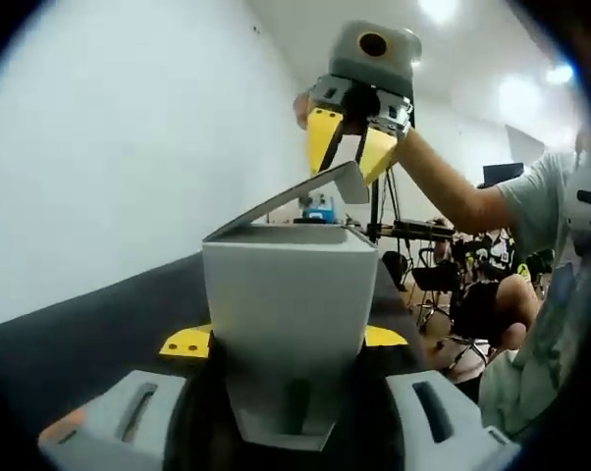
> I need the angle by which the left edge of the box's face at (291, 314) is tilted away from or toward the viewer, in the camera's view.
8 degrees away from the viewer.
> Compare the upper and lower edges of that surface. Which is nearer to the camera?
The upper edge.
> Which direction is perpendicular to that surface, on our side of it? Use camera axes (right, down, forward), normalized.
[-0.10, 0.16, -0.98]
